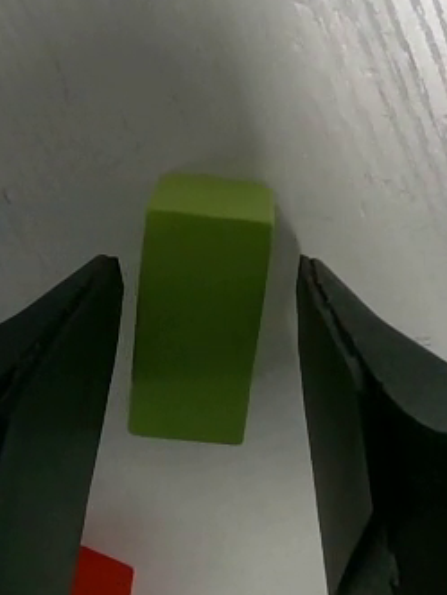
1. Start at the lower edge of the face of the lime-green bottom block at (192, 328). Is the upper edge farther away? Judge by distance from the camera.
No
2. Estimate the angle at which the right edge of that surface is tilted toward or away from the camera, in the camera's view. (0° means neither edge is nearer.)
1° away
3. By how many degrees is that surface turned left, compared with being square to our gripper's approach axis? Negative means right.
-5
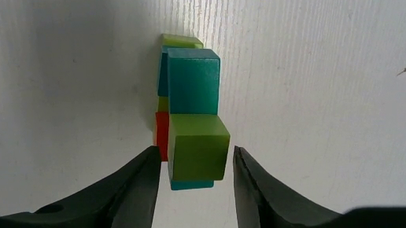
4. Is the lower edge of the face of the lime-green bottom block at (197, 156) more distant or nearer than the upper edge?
More distant
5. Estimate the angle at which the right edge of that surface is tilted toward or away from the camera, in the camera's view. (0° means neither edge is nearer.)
10° away
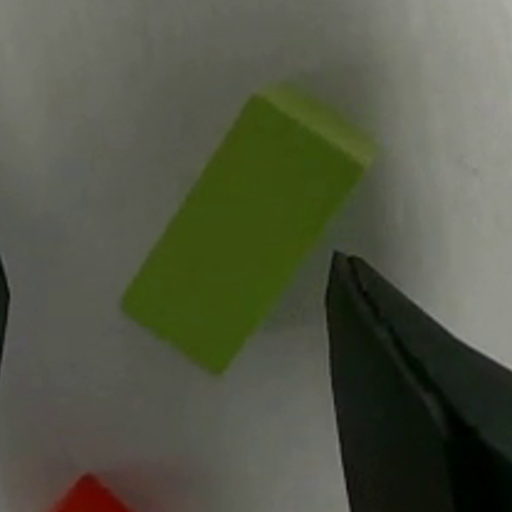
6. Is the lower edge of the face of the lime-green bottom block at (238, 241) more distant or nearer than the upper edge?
More distant
